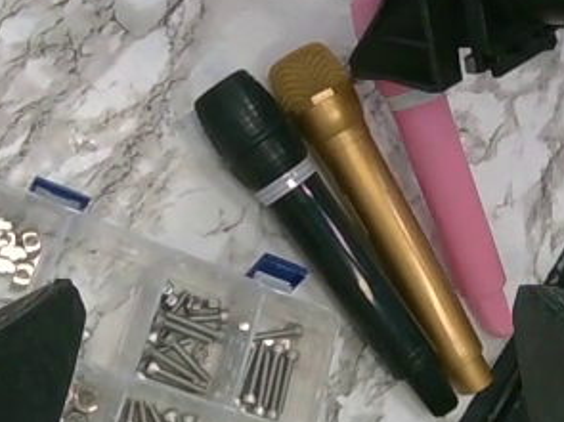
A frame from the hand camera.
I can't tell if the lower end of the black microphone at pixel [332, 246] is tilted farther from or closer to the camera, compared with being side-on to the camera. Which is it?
farther from the camera
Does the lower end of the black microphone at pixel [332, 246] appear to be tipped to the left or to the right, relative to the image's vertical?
to the right
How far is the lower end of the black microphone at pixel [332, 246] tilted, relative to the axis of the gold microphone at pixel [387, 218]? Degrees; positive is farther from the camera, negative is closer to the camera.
3
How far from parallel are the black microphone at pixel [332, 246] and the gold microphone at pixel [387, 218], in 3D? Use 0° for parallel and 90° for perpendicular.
7 degrees
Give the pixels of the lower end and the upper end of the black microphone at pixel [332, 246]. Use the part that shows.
[449, 411] and [217, 84]
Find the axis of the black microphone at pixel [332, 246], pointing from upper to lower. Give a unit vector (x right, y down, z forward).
(0.57, 0.80, 0.16)
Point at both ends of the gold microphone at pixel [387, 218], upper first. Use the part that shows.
[295, 50] and [481, 390]
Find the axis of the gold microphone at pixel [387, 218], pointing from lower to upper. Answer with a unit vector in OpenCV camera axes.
(-0.49, -0.86, -0.11)
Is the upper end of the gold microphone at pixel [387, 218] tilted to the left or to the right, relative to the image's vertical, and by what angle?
to the left by 29 degrees
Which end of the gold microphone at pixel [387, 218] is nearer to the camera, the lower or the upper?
the upper end
